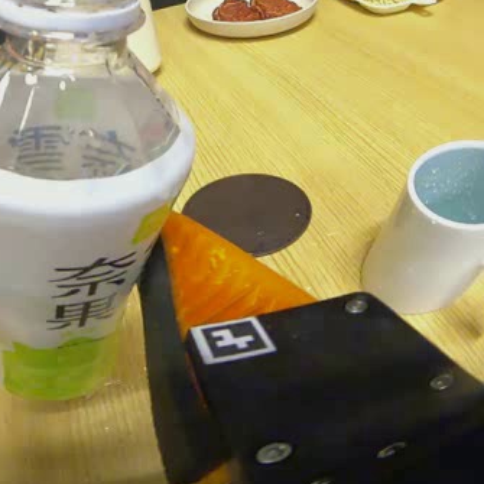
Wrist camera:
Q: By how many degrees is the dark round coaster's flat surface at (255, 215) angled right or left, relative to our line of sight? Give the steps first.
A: Normal (right, down, forward): (0.00, -0.59, -0.81)
Result: 0°.
